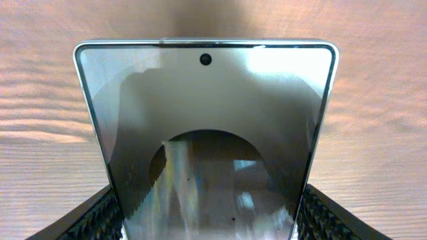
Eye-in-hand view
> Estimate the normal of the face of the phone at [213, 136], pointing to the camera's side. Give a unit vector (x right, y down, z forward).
[0.01, 0.43, -0.90]
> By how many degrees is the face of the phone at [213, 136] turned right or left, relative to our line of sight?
Right by 1°
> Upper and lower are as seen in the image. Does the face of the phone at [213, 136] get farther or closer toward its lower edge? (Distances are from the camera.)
Farther
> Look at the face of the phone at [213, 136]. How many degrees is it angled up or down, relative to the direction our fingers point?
0°
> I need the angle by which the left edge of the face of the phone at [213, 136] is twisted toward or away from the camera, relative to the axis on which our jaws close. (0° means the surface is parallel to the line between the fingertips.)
Toward the camera by 1°
